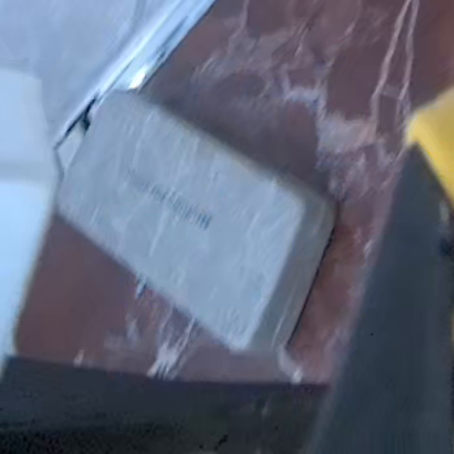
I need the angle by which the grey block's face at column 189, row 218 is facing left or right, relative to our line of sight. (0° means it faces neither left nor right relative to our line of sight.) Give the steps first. Normal (right, down, forward): x=-0.59, y=-0.16, z=-0.79
Result: Left by 39°
